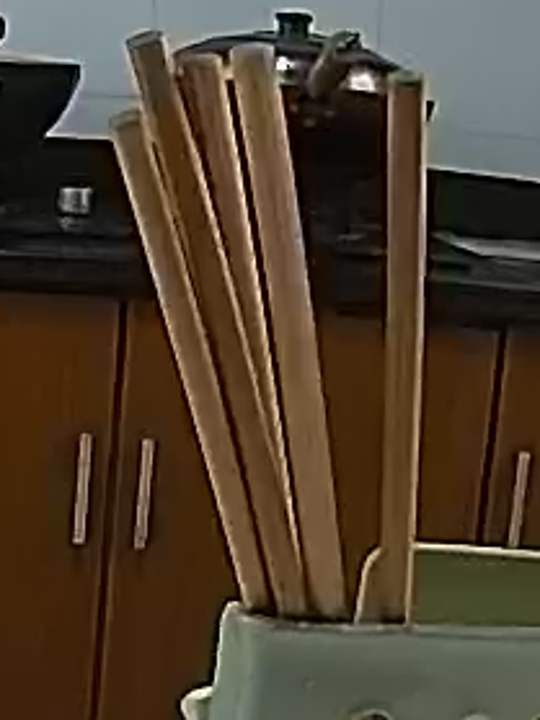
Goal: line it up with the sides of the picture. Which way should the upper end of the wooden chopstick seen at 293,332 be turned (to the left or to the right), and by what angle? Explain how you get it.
Ends: upper 250,45; lower 328,621
Result: turn it 8 degrees right

